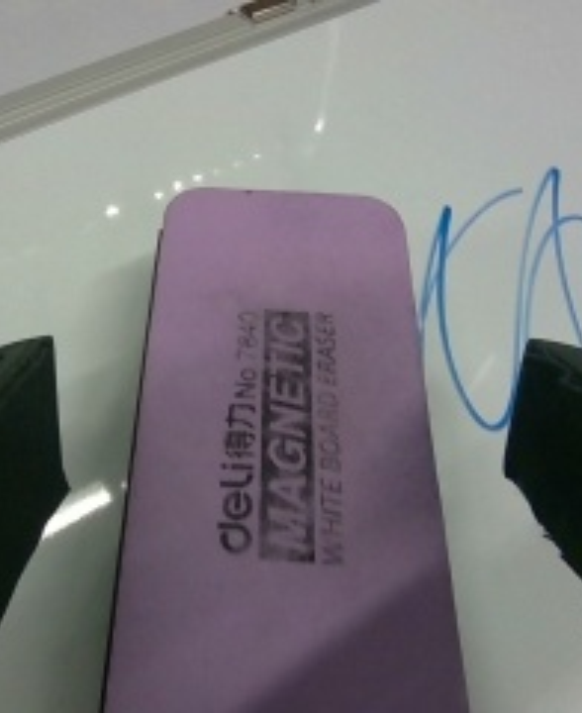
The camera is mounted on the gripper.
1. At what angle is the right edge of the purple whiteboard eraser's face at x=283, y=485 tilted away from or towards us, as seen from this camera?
away by 7°
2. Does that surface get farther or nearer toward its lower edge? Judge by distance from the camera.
nearer
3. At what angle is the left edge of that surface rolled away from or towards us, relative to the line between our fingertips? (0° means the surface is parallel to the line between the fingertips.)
towards by 2°
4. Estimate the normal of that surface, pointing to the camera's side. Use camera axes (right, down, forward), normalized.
(0.11, -0.55, -0.83)
